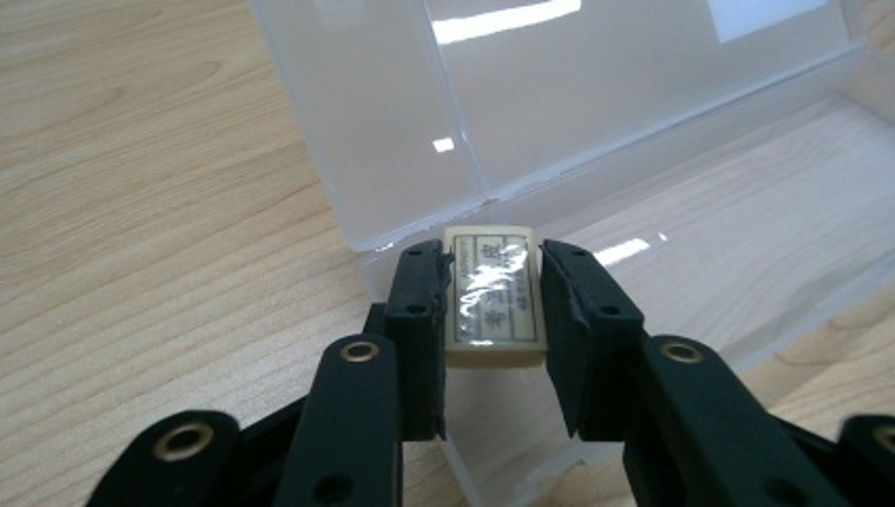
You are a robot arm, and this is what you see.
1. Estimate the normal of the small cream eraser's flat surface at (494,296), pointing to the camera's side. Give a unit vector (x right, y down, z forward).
(0.04, -0.55, -0.84)
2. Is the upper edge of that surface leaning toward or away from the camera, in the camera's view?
Away from the camera
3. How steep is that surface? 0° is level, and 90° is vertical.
4 degrees
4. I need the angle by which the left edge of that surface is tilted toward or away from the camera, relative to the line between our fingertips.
2 degrees toward the camera
